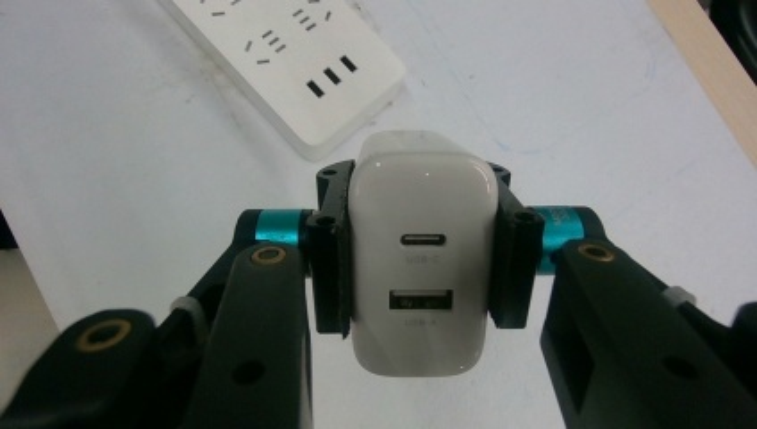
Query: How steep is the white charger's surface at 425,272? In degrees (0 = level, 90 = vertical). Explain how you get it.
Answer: Normal (right, down, forward): (-0.02, 0.25, -0.97)
Up: (0.17, -0.19, -0.97)
Result: 28 deg
